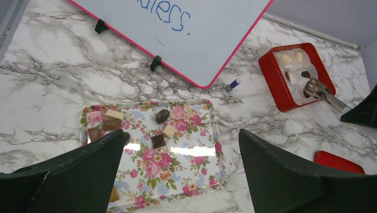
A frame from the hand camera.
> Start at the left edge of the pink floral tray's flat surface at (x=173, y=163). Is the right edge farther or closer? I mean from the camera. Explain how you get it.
Normal (right, down, forward): (0.30, -0.29, -0.91)
Result: Farther
